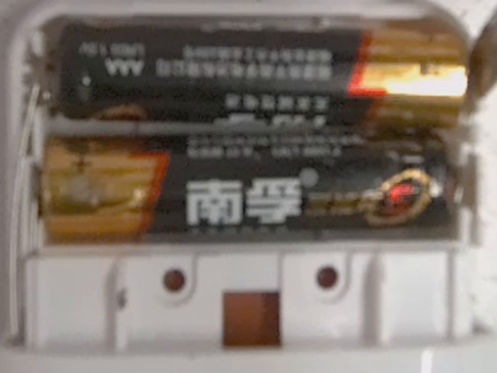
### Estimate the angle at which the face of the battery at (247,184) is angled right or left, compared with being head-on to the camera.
6 degrees right

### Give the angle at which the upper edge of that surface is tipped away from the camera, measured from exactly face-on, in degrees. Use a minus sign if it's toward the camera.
1

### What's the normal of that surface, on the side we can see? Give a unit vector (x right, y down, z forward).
x=0.10, y=-0.02, z=-0.99

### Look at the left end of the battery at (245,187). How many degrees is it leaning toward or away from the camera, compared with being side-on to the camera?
6 degrees toward the camera

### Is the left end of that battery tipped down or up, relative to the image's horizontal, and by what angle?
2 degrees down

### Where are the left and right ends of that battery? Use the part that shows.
(40,193) and (454,181)

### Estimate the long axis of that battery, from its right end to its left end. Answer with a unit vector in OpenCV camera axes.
x=-0.99, y=0.04, z=-0.10

